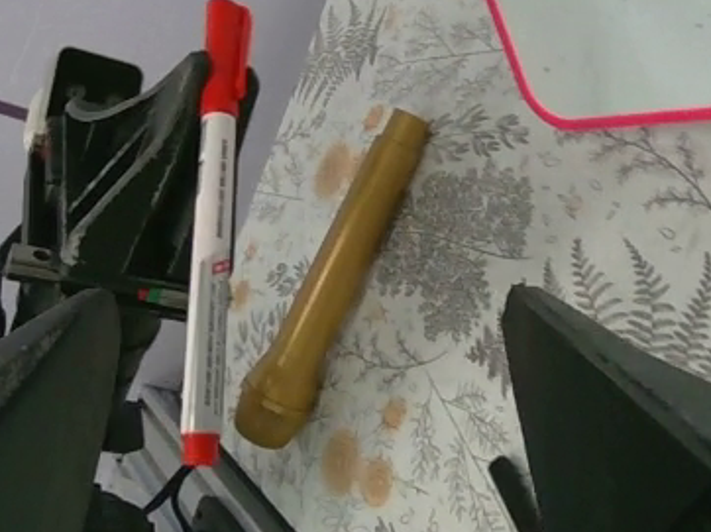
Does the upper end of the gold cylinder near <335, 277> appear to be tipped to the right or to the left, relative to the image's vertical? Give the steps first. Ends: upper <412, 114>; lower <255, 445>
Result: Right
